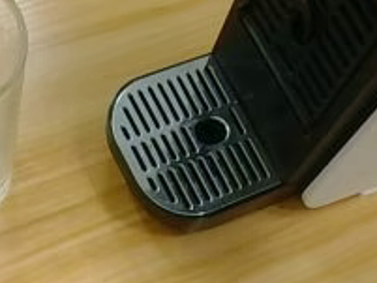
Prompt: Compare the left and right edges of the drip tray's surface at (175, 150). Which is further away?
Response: The right edge.

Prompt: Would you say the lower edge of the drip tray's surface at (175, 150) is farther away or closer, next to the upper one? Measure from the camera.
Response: Closer.

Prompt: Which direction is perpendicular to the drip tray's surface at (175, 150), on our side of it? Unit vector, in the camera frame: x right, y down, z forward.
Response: (0.31, -0.59, -0.75)

